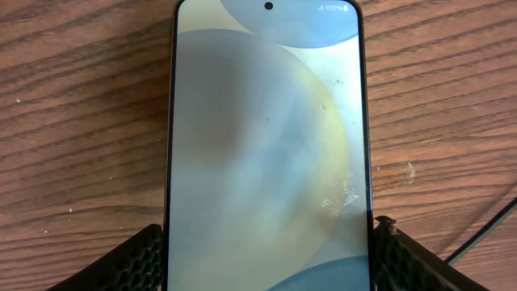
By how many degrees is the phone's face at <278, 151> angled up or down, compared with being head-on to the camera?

4 degrees up

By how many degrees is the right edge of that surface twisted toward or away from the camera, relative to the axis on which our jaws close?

2 degrees away from the camera

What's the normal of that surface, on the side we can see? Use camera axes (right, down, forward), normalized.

[0.03, -0.09, -1.00]

